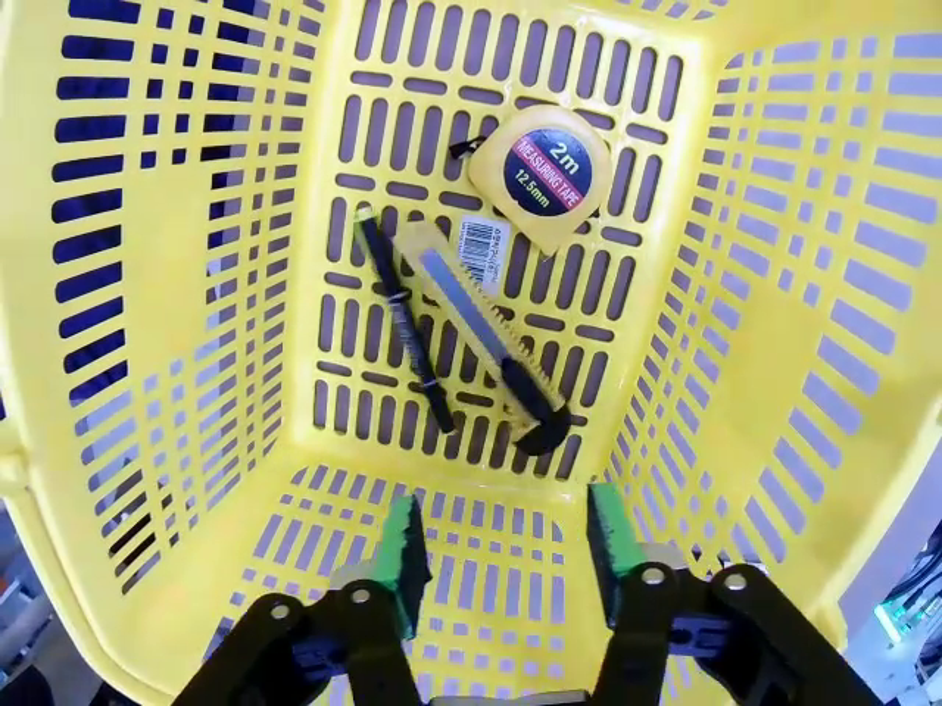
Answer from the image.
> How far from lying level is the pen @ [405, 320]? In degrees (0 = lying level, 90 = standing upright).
1 degree
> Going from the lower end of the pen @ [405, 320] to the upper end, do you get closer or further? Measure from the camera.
closer
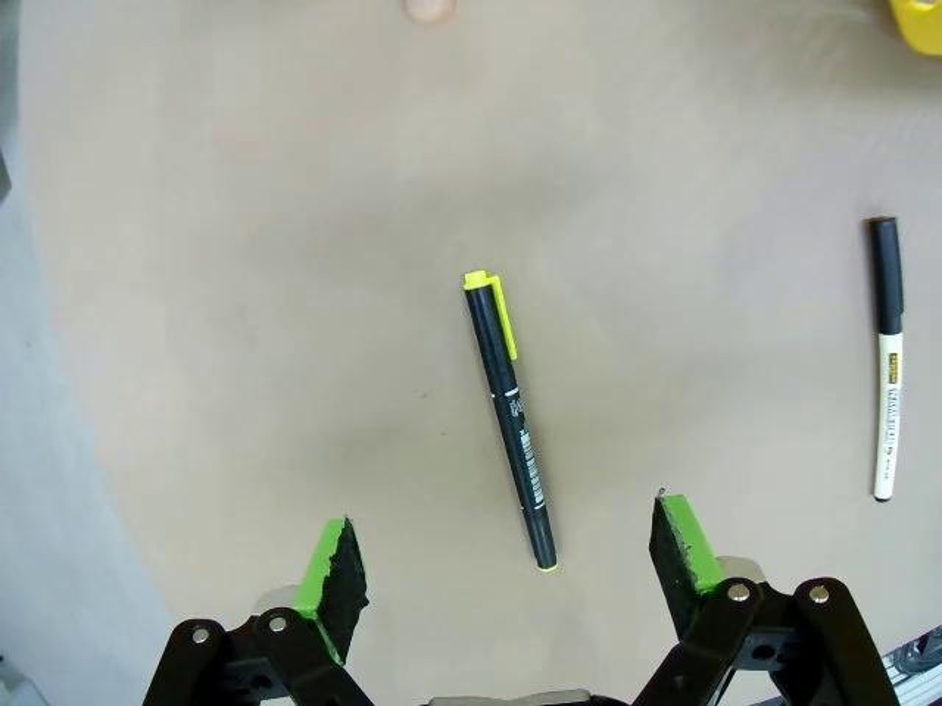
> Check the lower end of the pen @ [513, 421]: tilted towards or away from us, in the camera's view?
away
